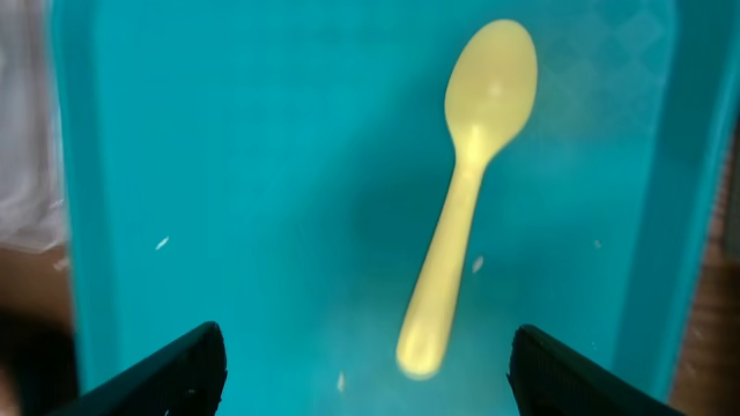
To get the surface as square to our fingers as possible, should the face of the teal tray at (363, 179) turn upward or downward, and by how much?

Turn it 14° down.

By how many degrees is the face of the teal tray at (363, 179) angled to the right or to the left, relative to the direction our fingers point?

15° left.

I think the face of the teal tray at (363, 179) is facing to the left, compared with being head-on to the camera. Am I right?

Yes.

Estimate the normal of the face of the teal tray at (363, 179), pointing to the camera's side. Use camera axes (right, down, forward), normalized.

[-0.25, 0.18, -0.95]

